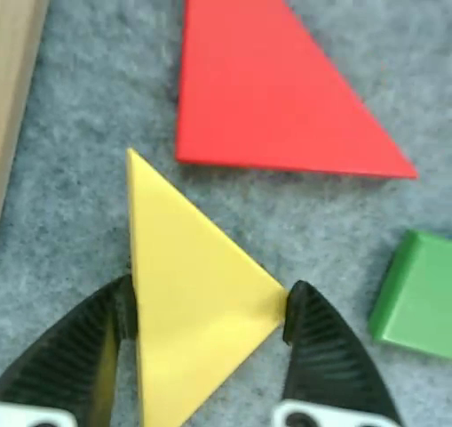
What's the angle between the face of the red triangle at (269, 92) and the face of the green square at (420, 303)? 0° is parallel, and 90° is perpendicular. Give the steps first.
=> Normal (right, down, forward): [0.08, 0.17, -0.98]
Other normal: [0.06, 0.18, -0.98]
Result: 1°.
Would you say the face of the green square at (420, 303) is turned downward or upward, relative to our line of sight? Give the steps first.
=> Normal (right, down, forward): [0.06, 0.18, -0.98]
Result: Down.
